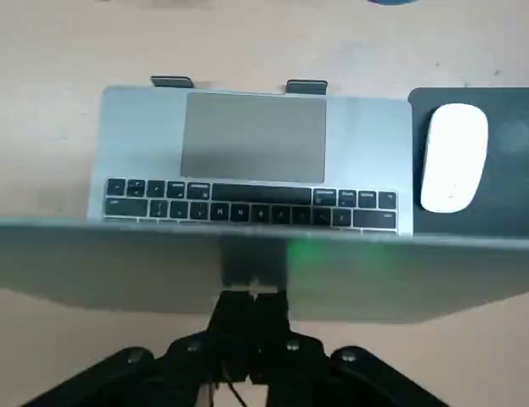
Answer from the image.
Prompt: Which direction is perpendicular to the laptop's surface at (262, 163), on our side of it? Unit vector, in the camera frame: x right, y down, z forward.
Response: (-0.03, -0.12, -0.99)

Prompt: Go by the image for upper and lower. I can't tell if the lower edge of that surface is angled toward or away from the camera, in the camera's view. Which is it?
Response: Toward the camera.

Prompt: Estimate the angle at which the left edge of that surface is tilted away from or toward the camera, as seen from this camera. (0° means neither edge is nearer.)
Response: Away from the camera by 2°.

